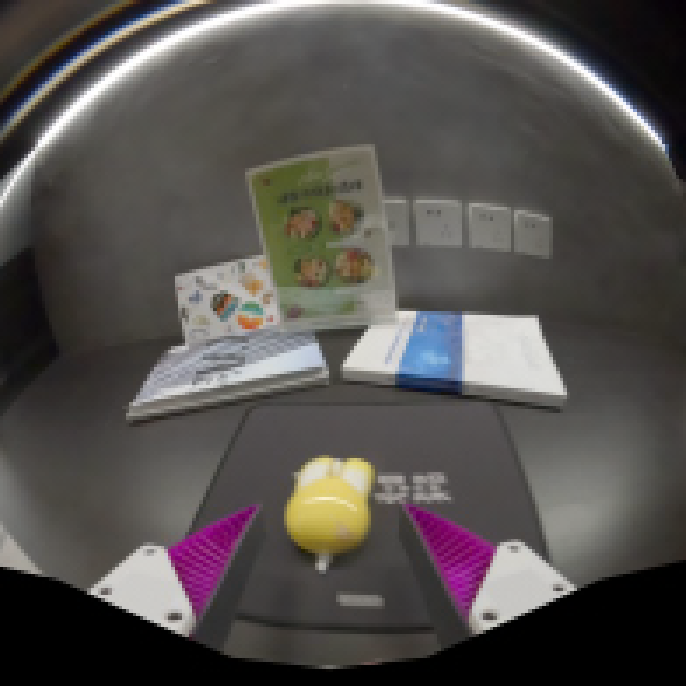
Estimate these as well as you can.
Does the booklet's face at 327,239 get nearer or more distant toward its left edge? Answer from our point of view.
more distant

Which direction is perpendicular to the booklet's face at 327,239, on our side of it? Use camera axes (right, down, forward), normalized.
x=-0.12, y=0.42, z=-0.90

